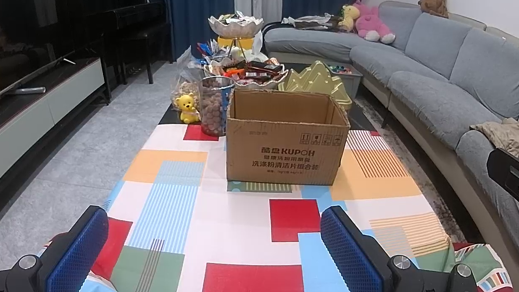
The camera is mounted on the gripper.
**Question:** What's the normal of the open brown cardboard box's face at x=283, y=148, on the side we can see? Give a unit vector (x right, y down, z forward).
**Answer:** [-0.02, 0.59, -0.81]

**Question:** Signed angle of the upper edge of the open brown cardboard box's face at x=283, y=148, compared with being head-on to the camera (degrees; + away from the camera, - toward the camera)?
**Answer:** -36

